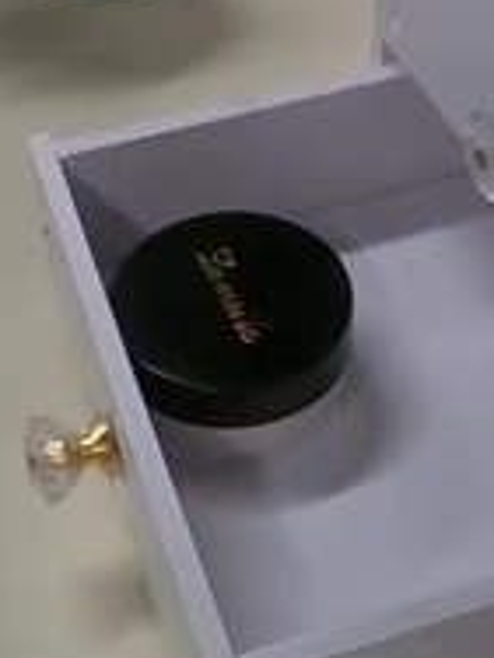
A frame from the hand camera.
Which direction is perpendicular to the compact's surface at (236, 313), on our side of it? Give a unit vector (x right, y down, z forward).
(-0.02, -0.62, -0.78)
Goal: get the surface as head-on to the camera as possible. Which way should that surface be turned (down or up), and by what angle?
turn it down by 39 degrees
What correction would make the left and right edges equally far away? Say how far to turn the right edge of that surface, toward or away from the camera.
turn it away from the camera by 2 degrees
